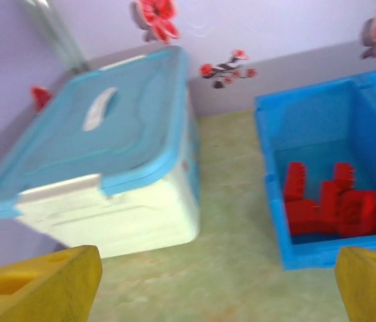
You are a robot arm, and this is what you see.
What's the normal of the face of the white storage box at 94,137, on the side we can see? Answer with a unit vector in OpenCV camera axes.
(-0.32, -0.70, -0.64)
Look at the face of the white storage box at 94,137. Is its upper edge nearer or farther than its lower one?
farther
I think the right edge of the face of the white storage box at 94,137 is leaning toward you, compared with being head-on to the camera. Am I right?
yes
